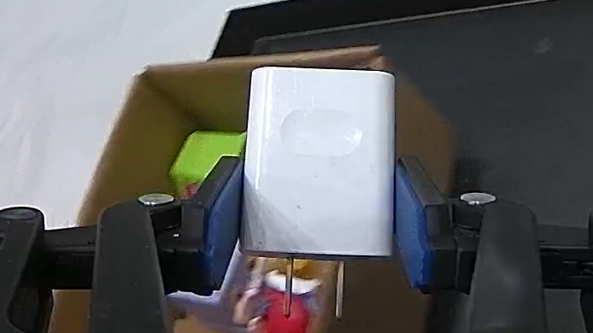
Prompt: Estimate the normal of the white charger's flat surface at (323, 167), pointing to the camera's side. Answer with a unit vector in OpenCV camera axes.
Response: (-0.07, -0.20, -0.98)

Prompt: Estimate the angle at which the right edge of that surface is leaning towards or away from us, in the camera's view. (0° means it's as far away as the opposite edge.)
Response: 2° towards us

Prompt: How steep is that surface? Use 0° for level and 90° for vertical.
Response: 31°

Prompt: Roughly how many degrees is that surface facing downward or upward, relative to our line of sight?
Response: 12° upward

